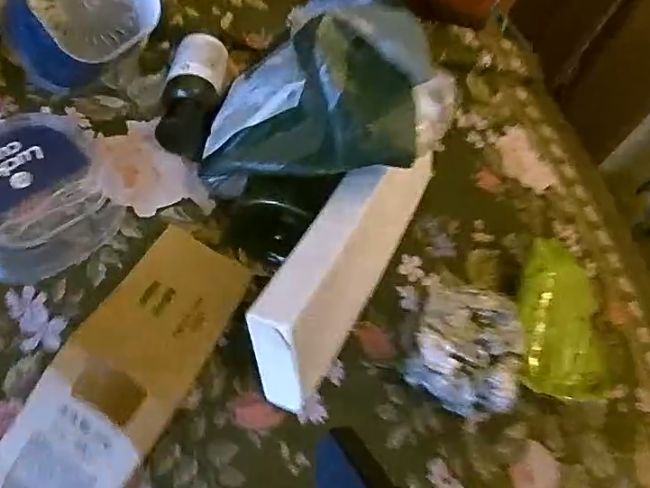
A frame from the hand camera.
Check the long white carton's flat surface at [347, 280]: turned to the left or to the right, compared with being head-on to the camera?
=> Right
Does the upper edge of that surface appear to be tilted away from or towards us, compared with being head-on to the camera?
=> Towards
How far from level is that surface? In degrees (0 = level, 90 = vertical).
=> 56 deg
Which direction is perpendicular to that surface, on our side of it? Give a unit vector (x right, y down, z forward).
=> [0.89, 0.21, -0.41]
